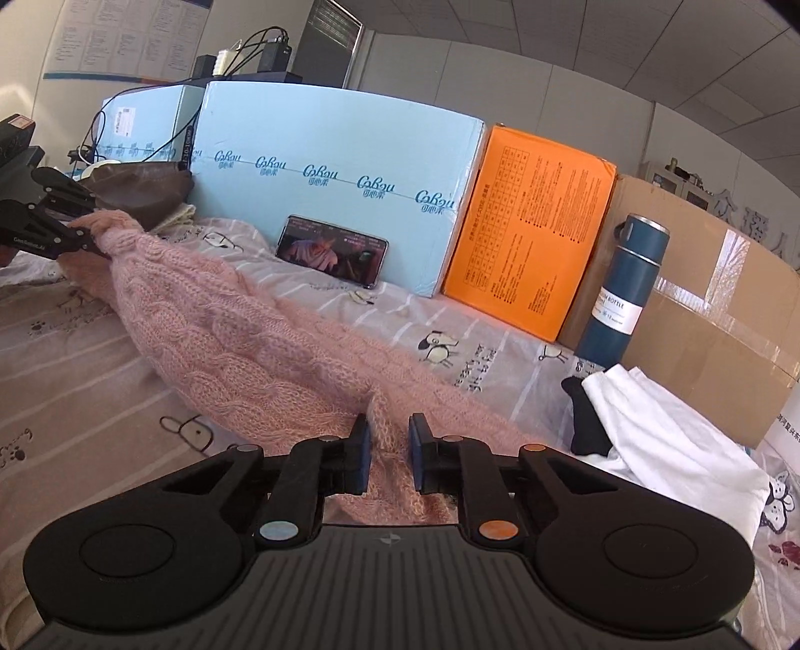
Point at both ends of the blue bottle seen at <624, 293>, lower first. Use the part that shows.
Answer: <594, 366> and <648, 218>
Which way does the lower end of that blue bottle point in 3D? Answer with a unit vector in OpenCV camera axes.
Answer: x=-0.22, y=0.90, z=0.38
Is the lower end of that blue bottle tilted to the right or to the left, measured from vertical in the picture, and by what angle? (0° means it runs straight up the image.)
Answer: left by 20°
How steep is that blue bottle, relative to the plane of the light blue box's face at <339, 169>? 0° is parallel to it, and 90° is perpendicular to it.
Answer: 1°
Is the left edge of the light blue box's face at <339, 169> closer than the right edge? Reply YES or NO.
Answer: NO
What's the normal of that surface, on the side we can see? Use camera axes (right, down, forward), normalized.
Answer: x=-0.17, y=0.33, z=-0.93
